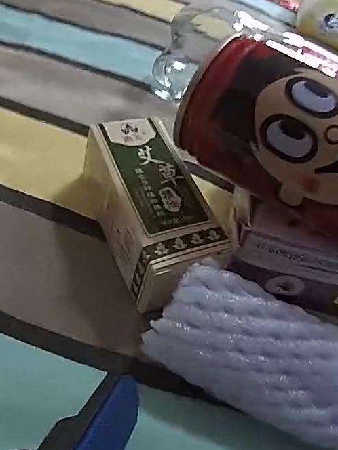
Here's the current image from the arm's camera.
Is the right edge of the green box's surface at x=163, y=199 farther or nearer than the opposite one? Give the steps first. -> Normal (right, down, forward): [0.20, -0.60, -0.78]
Result: farther
